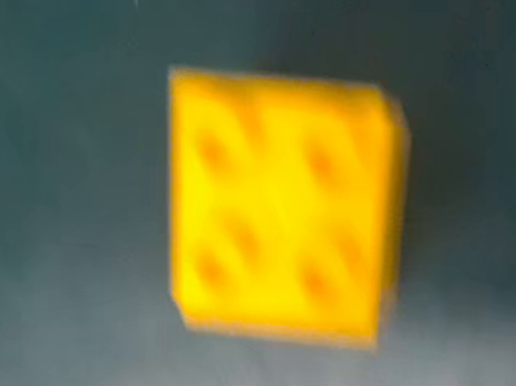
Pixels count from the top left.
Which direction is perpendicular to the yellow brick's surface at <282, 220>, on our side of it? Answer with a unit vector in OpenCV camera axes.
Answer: x=-0.17, y=0.00, z=-0.99
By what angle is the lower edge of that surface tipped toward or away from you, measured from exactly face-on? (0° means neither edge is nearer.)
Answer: 2° away from me
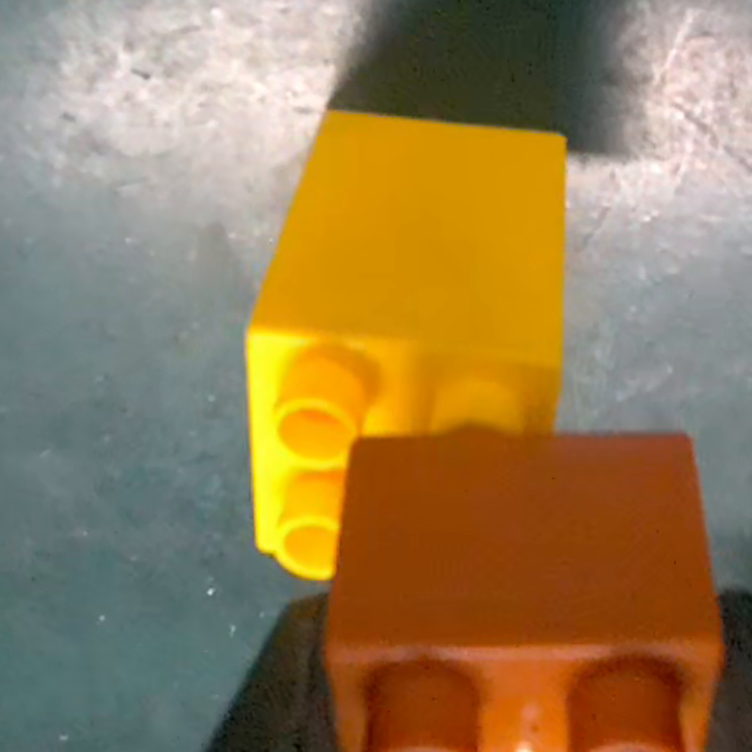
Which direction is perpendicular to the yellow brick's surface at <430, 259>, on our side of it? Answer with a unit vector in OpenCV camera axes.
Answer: x=-0.02, y=-0.70, z=-0.71
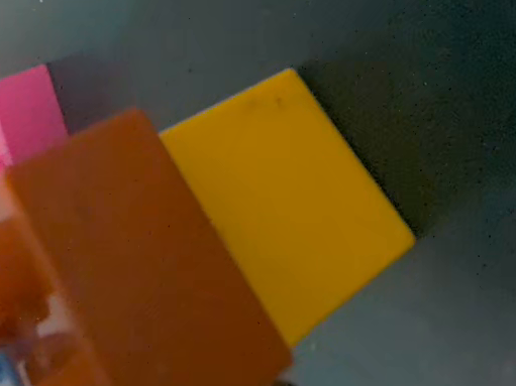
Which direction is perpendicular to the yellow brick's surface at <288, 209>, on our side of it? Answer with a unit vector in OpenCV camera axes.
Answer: x=0.37, y=-0.36, z=-0.85
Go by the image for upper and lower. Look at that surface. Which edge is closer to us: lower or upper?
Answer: the lower edge
